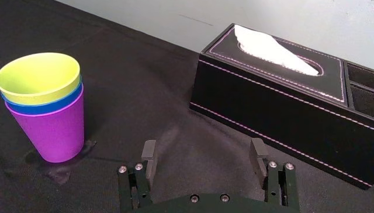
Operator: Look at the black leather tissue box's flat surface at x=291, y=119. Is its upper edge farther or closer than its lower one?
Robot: closer
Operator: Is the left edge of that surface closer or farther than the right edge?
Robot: farther
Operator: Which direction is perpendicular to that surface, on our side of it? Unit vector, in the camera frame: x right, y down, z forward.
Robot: x=-0.47, y=0.56, z=-0.68
